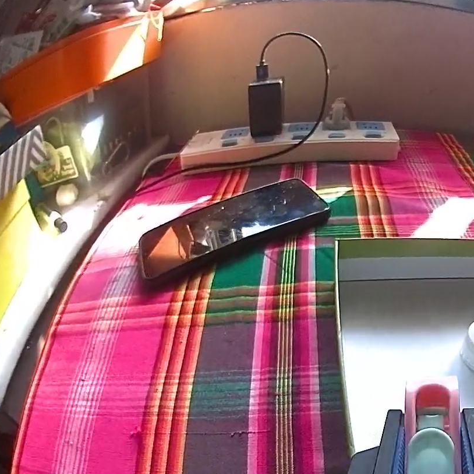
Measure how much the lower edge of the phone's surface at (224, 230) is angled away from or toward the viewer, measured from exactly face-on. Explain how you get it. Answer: Normal (right, down, forward): [-0.19, -0.81, -0.55]
Result: 57° toward the viewer.
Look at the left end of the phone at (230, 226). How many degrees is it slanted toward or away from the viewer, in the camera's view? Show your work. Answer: Ends: left (139, 266); right (326, 193)
Axis, right to left (right, down, forward): [-0.93, 0.33, -0.17]
Result: 10° toward the viewer.
